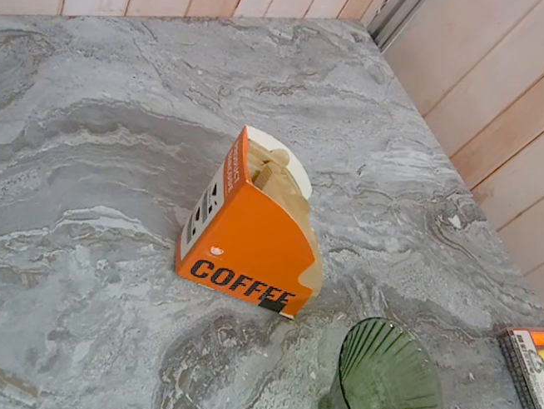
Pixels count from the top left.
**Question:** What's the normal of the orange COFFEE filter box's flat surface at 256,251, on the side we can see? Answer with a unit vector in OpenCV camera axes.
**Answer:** (-0.06, 0.73, -0.68)

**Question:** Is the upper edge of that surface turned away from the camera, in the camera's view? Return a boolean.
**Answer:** False

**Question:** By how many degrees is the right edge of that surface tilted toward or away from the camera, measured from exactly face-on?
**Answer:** Toward by 7 degrees.

